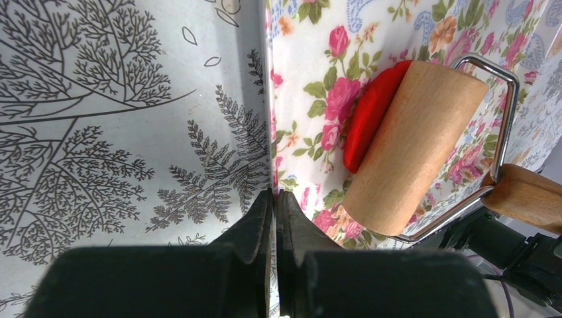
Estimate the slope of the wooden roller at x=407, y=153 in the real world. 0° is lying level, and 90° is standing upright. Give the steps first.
Ends: upper x=452, y=69; lower x=367, y=227
Axis, lower to upper (right, down, forward): (0.31, -0.87, -0.38)
Up: (0.55, 0.45, -0.70)
Result: 2 degrees
